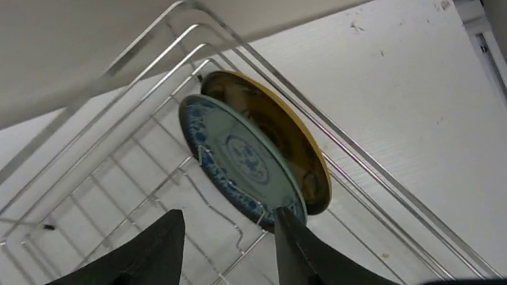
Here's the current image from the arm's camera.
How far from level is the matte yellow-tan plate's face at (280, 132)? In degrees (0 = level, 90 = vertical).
65°
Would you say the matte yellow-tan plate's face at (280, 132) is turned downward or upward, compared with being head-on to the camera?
downward
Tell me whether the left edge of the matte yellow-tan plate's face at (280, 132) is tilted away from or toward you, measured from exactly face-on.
away from me
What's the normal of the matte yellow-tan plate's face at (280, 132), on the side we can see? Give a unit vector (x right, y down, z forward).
[-0.69, 0.53, -0.49]
